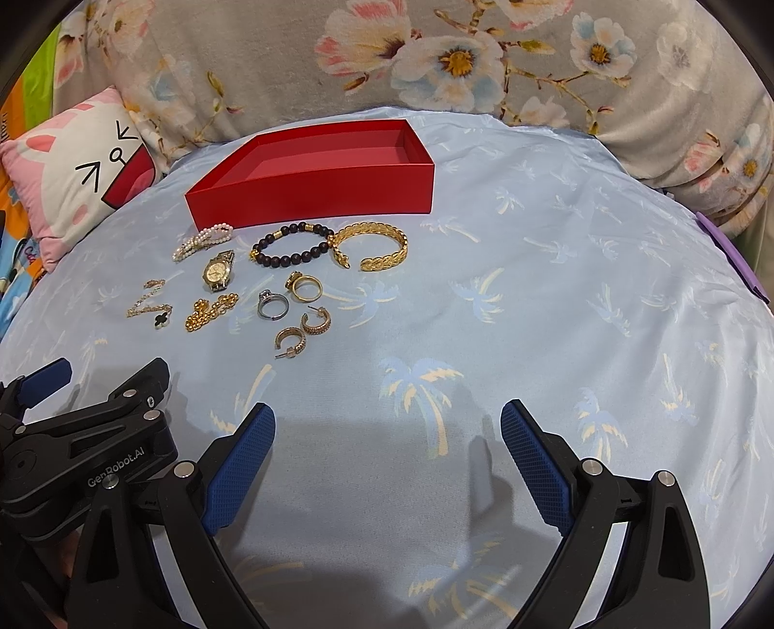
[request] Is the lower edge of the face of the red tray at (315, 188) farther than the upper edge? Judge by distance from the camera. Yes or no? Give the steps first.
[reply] Normal (right, down, forward): [0.05, 0.74, -0.67]
Result: Yes
